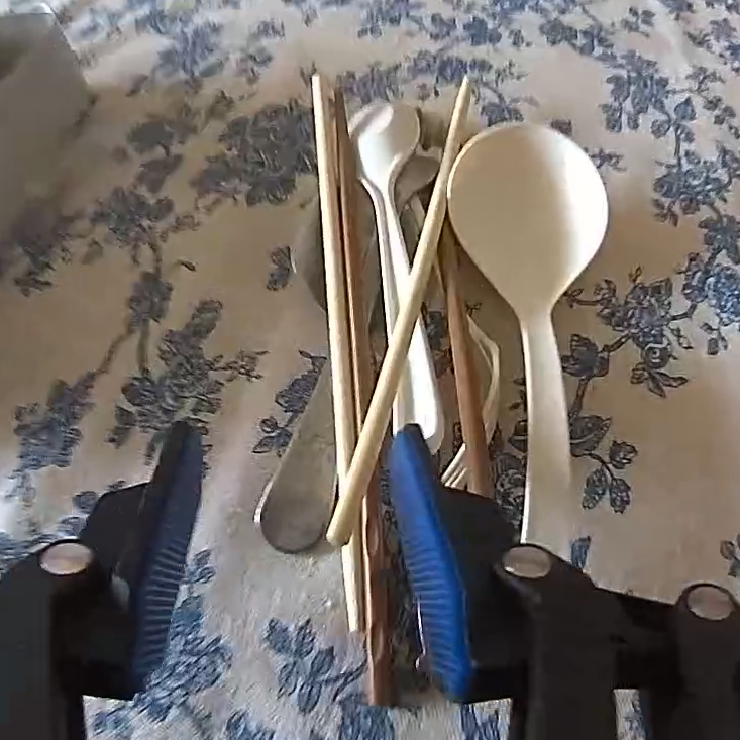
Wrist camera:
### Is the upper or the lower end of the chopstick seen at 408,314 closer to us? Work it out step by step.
Ends: upper 469,78; lower 335,545
Axis, lower to upper (right, down, forward): x=0.27, y=-0.84, z=0.47
Result: lower

